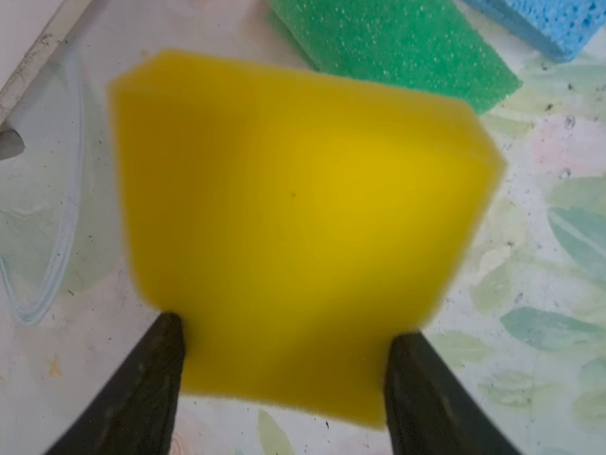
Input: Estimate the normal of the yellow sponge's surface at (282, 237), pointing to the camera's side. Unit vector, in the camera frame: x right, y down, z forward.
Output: [-0.07, 0.63, -0.77]
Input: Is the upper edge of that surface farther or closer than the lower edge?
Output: Closer
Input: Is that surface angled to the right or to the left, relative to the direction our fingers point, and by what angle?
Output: 7° left
